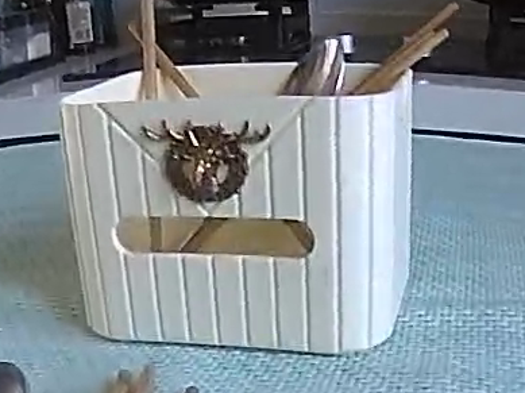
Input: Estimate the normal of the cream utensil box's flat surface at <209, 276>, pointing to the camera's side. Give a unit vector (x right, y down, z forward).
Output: x=-0.26, y=0.28, z=-0.92
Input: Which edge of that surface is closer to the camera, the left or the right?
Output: Right.
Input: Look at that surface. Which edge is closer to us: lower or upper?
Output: Upper.
